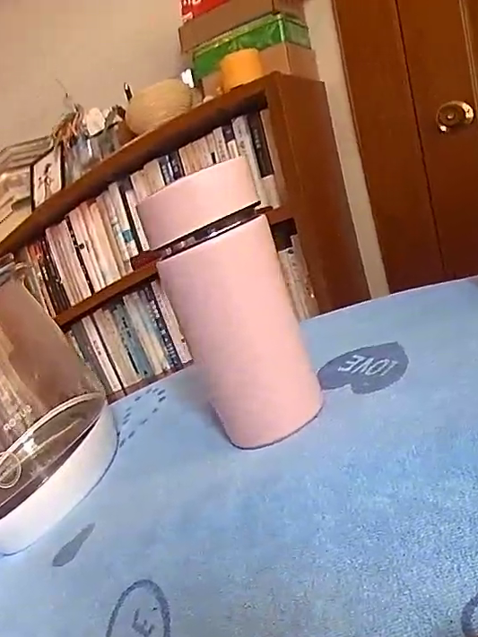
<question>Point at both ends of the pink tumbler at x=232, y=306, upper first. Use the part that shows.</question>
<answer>x=193, y=173 and x=282, y=438</answer>
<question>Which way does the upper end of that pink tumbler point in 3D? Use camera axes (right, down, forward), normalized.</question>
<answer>x=-0.36, y=-0.91, z=-0.22</answer>
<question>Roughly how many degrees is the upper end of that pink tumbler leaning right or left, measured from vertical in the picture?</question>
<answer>19 deg left</answer>
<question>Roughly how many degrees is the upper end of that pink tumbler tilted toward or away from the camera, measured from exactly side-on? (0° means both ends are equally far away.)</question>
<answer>12 deg toward</answer>
